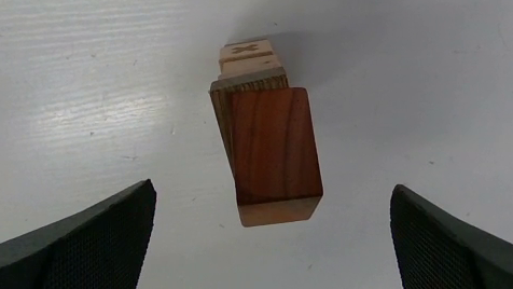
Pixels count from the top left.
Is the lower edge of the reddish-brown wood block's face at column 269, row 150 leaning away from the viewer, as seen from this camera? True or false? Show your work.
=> Normal (right, down, forward): x=0.06, y=0.38, z=-0.92
Result: True
